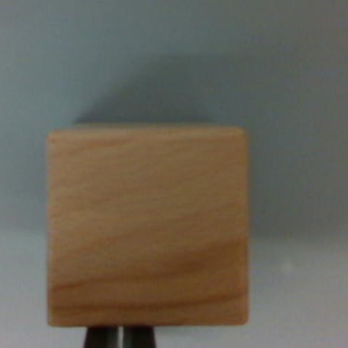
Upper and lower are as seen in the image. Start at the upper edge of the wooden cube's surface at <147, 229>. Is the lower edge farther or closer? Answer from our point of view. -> Farther
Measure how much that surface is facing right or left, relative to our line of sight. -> 1° right
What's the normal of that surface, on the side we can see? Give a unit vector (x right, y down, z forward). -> (0.07, 0.10, -0.99)
